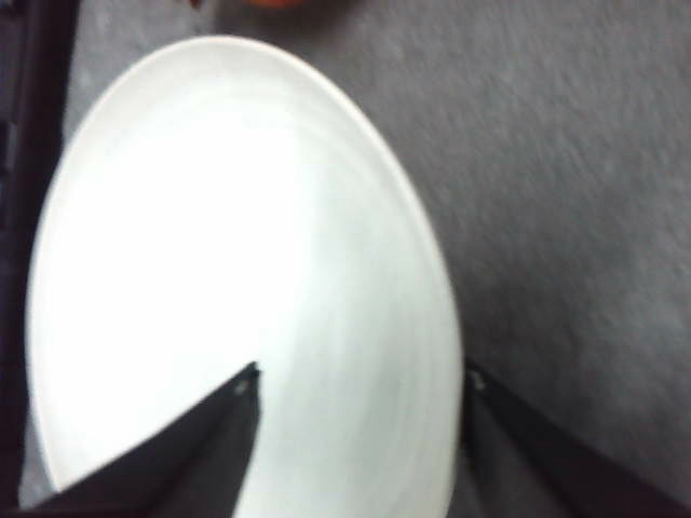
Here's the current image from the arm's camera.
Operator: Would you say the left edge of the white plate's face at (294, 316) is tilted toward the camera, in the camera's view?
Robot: No.
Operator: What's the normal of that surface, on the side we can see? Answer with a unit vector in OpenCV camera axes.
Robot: x=-0.59, y=-0.03, z=-0.81
